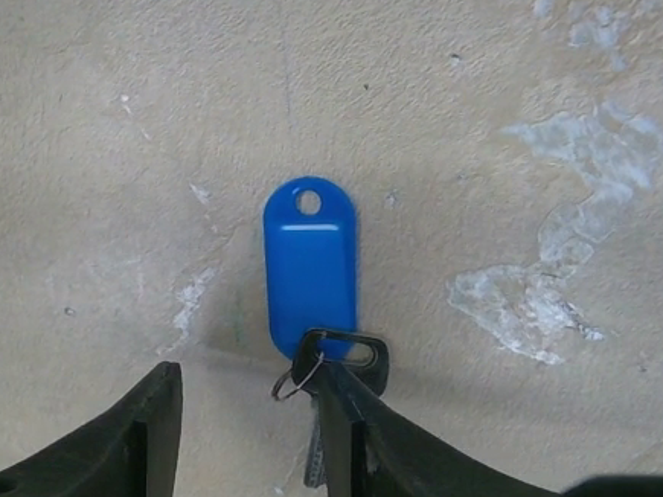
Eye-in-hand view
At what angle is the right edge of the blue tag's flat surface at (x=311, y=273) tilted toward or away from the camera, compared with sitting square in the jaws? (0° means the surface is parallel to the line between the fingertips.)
13° toward the camera

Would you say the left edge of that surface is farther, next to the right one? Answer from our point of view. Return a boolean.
True

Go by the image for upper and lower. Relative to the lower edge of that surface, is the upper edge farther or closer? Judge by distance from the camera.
Closer

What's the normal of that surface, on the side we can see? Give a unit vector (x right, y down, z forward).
x=-0.11, y=0.28, z=-0.95

